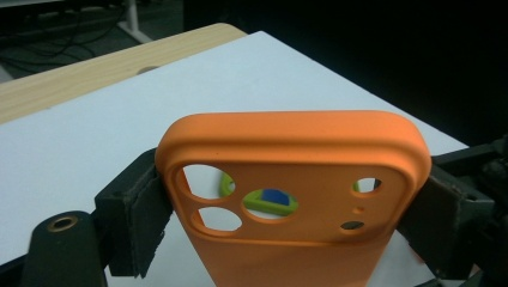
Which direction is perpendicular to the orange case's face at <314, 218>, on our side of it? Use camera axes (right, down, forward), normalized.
(-0.07, 0.64, -0.76)
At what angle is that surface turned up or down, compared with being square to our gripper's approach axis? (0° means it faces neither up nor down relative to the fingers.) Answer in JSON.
{"direction": "down", "degrees": 23}
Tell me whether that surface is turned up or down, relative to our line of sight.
Down
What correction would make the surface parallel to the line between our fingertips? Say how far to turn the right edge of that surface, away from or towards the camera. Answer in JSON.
{"turn": "away", "degrees": 4}
